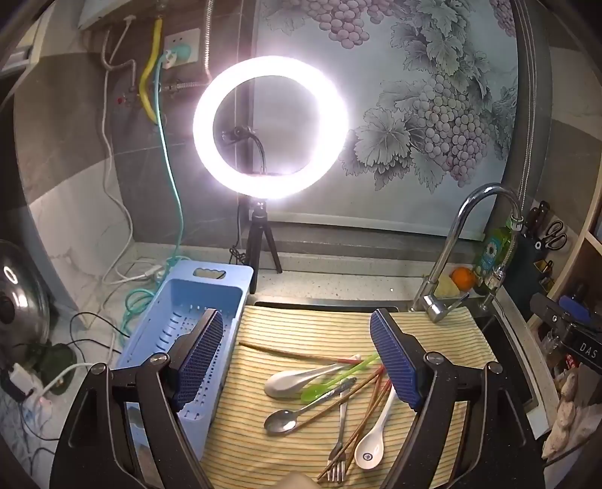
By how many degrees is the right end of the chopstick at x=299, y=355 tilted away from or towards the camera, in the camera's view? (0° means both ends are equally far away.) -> 3 degrees towards
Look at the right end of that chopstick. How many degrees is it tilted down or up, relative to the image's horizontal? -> 9 degrees down
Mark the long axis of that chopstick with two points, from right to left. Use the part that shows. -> x=361, y=362 and x=238, y=343
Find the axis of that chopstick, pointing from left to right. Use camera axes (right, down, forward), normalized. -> x=0.99, y=0.12, z=-0.11
